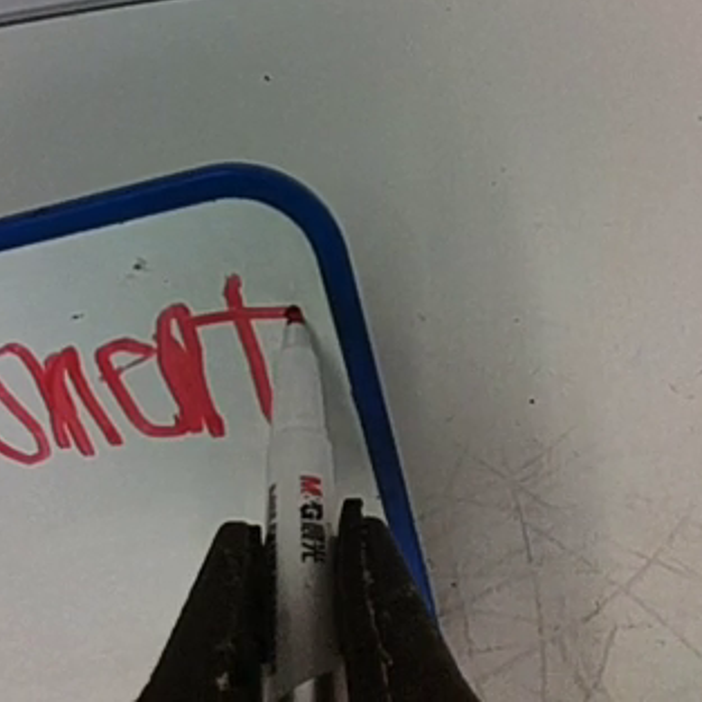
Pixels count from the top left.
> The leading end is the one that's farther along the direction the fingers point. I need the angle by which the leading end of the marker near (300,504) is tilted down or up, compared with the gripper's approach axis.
10° down
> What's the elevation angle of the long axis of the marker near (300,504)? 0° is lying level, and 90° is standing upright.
30°
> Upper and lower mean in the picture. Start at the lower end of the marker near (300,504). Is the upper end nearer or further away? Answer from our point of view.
Further away
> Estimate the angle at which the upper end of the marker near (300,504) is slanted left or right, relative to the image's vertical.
1° left
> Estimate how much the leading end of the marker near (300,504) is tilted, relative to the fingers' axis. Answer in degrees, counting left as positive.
1
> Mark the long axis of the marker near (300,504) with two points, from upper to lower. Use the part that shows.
(295,308) and (304,701)
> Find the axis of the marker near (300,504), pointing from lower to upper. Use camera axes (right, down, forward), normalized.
x=-0.07, y=-0.50, z=0.86
